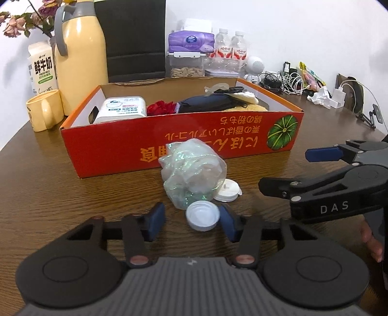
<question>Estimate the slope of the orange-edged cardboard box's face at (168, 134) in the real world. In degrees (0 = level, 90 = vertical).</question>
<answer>87°.</answer>
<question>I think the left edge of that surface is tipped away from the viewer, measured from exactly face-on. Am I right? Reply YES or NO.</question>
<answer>NO</answer>
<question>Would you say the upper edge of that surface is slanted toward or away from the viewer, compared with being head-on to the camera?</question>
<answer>Toward the viewer.</answer>
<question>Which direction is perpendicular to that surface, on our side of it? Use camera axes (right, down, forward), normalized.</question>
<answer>(0.27, 0.61, -0.75)</answer>
